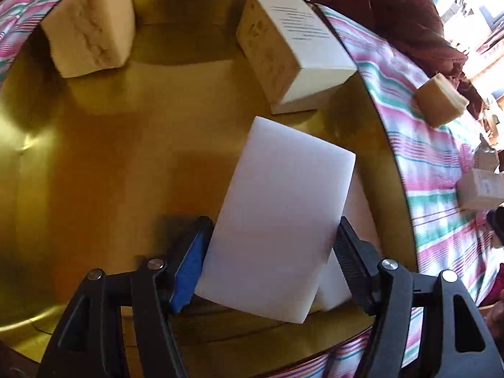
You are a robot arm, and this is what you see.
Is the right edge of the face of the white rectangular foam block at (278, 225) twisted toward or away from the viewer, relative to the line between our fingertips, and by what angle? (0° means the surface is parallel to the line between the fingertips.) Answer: 6° away
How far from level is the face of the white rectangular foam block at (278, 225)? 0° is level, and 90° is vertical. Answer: 17°
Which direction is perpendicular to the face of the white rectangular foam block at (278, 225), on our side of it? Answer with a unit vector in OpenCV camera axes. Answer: (0.03, -0.12, -0.99)
